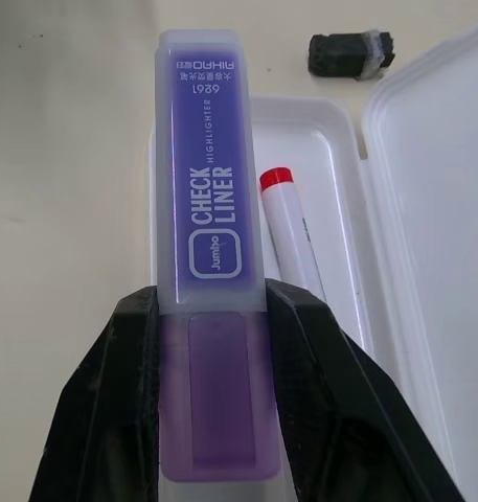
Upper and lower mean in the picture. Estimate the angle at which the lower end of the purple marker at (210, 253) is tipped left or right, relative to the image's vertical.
right by 3 degrees
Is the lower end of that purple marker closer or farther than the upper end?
closer
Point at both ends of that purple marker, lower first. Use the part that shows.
(223, 480) and (197, 28)
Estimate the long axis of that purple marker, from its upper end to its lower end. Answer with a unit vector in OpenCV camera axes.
x=0.07, y=0.98, z=-0.21
